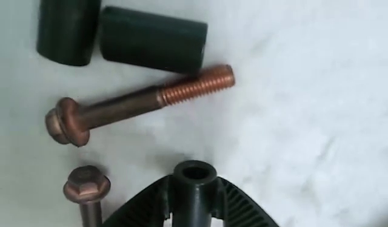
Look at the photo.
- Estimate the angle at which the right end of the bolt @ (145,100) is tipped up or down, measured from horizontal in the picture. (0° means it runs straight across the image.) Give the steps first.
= Ends: right (233,73); left (47,130)
Result: 17° up
